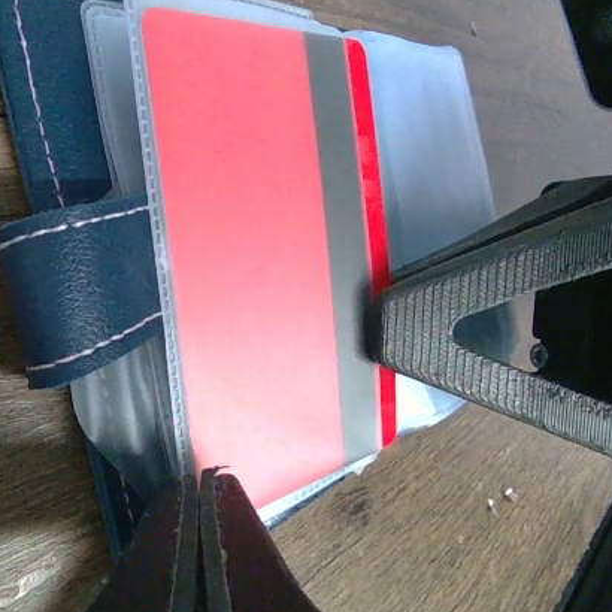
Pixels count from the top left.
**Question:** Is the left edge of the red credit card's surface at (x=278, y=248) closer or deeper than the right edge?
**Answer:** Closer.

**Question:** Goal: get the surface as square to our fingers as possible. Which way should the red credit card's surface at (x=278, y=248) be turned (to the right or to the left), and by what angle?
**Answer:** Turn it to the left by 40 deg.

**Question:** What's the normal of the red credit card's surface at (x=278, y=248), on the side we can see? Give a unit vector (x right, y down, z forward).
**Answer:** x=0.74, y=0.01, z=-0.67

